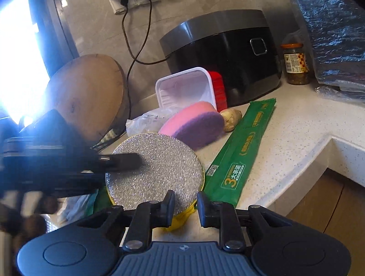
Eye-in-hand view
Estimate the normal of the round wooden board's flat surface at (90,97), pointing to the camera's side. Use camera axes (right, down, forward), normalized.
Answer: x=0.03, y=0.05, z=-1.00
